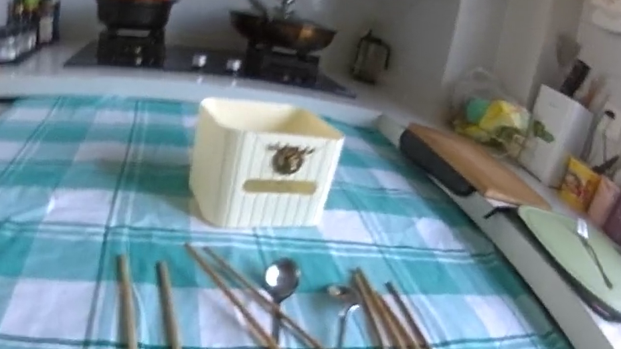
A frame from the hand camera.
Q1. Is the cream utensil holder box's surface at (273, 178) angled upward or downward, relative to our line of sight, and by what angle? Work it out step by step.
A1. Normal (right, down, forward): x=0.43, y=0.46, z=-0.78
Result: 30° down

